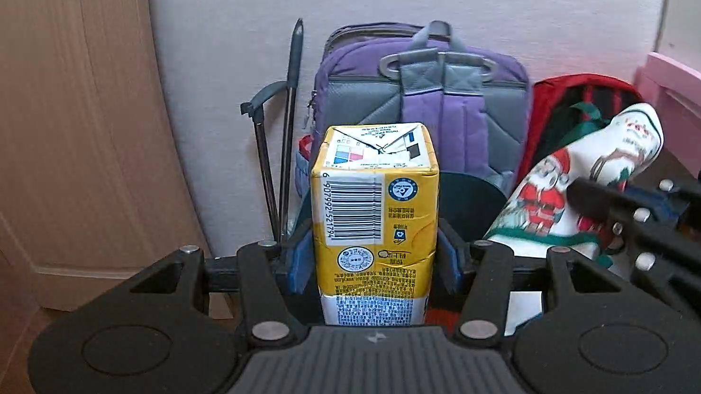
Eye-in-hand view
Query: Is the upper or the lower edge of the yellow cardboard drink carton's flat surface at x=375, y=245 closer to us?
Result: Upper
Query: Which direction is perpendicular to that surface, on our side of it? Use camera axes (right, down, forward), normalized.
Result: x=-0.08, y=0.42, z=-0.90
